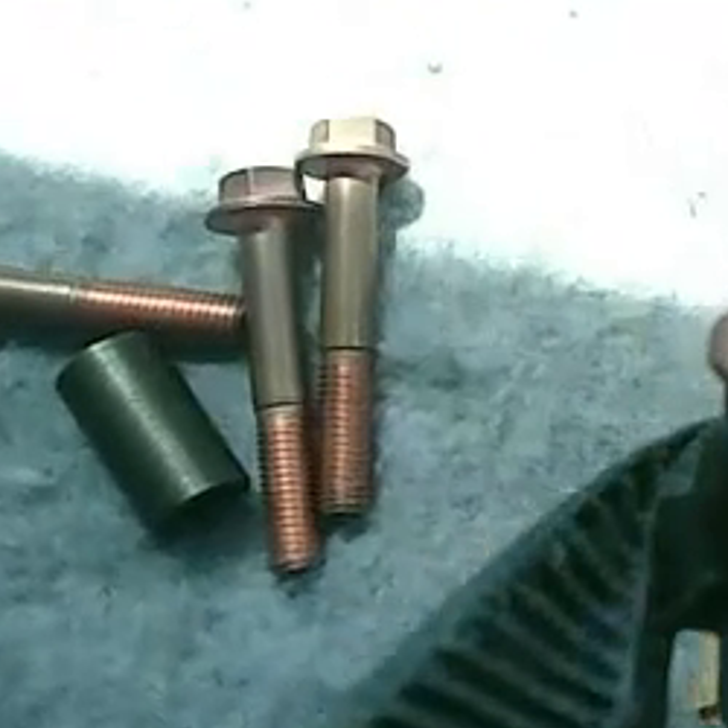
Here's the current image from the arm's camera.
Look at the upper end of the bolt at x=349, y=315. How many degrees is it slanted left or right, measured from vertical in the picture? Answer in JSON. {"direction": "right", "degrees": 2}
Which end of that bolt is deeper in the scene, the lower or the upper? The upper end.
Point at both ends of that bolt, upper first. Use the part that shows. x=354, y=117 and x=343, y=517
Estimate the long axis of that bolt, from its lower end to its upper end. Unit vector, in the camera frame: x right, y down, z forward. (0.00, -0.99, 0.14)
